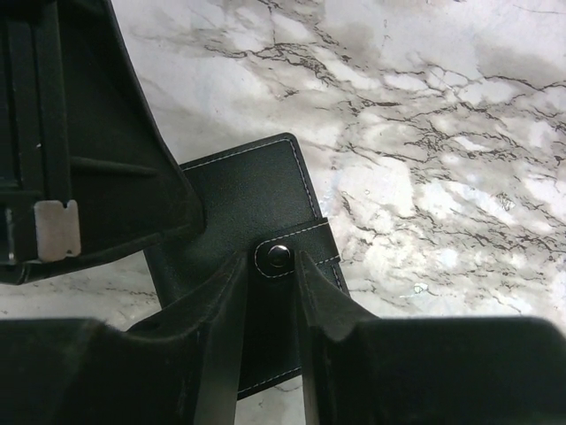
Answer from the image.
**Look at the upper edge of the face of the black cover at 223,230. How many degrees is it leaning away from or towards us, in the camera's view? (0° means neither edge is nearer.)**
1° away.

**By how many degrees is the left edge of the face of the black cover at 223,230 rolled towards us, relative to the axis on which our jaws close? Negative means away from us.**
7

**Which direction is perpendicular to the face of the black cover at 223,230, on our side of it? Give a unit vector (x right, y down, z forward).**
x=0.12, y=-0.07, z=-0.99

